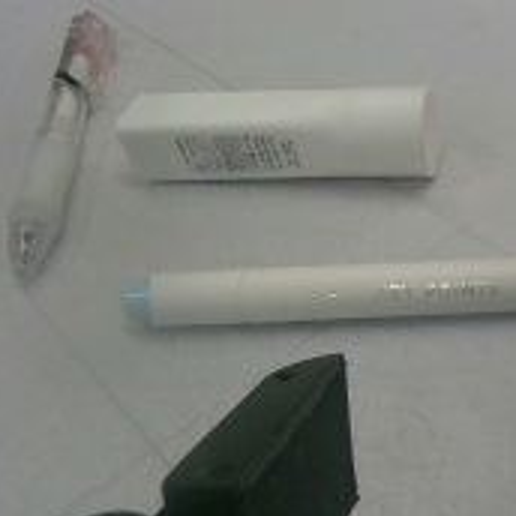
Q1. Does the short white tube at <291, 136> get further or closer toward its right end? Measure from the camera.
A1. closer

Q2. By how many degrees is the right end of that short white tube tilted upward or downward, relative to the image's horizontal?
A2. upward by 3 degrees

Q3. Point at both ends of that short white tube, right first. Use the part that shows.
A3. <442, 129> and <120, 145>

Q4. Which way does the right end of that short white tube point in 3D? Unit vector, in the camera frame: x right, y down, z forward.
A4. x=0.89, y=-0.05, z=-0.46

